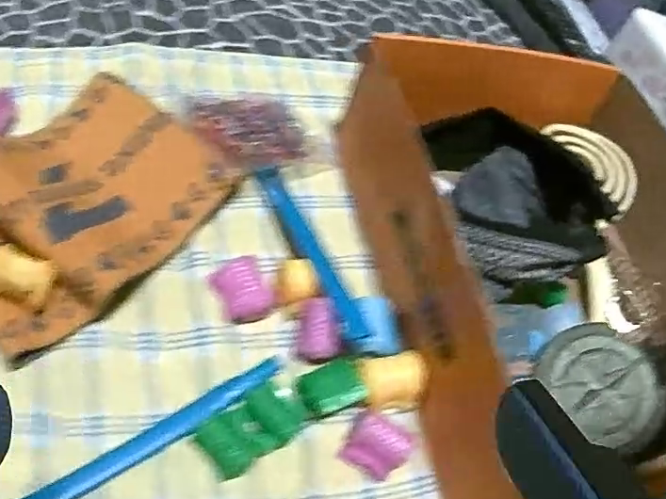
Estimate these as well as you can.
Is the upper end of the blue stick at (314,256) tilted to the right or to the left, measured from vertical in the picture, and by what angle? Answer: 31 degrees to the left
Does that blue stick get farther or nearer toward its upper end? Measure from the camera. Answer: farther
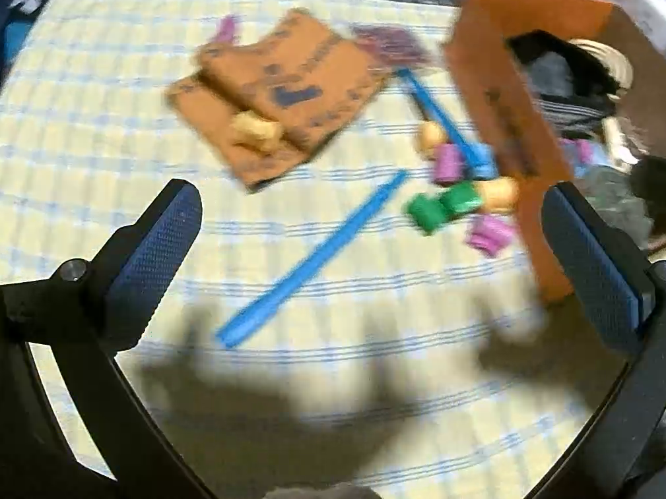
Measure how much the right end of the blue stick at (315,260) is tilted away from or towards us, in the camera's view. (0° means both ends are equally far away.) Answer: 18 degrees away from us
